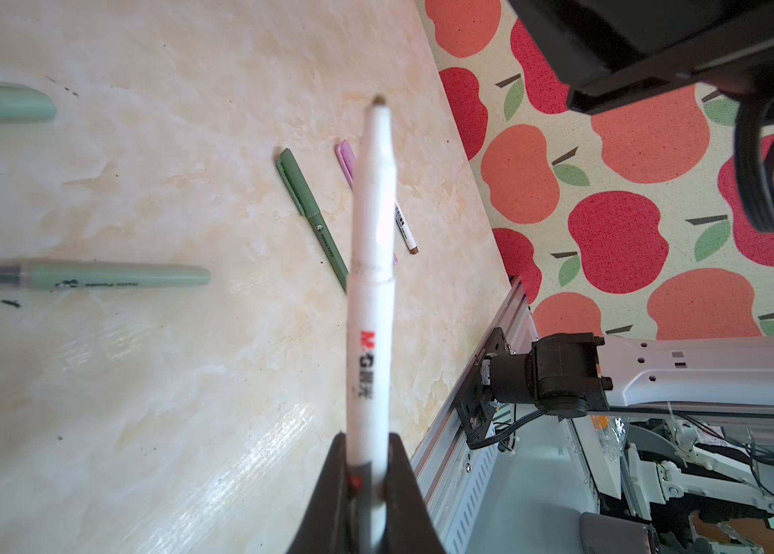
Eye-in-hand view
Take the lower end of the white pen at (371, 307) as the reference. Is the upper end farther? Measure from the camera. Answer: no
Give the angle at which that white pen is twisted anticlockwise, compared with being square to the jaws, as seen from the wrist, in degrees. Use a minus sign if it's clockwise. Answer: -2
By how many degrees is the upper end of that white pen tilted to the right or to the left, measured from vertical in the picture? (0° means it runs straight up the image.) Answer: 2 degrees right
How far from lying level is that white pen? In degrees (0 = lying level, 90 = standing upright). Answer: 23 degrees
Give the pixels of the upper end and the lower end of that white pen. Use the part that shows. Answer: (377, 95) and (362, 553)
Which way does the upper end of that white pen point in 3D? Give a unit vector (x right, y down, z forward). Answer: [0.04, -0.97, -0.23]
